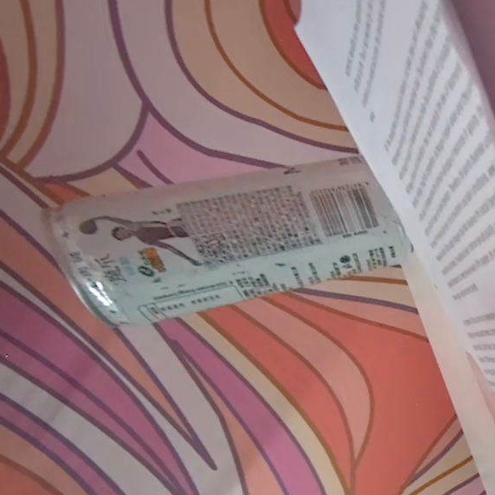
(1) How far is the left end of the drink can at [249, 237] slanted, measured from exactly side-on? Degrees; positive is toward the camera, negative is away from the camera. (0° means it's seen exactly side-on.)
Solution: -4
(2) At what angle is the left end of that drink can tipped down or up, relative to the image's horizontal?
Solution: Down by 12 degrees.
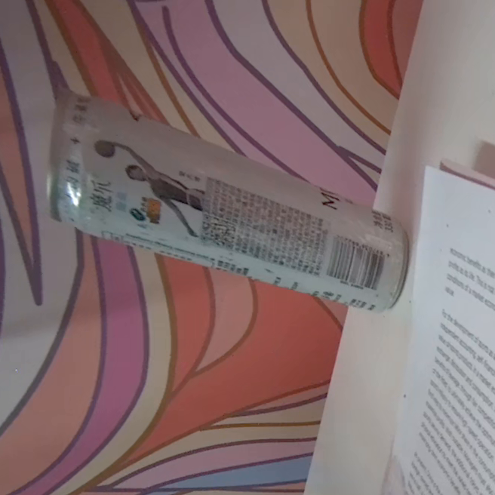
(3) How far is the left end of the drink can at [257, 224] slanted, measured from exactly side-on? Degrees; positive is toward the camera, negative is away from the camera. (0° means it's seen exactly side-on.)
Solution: 4
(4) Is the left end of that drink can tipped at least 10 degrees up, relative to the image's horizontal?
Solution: Yes.
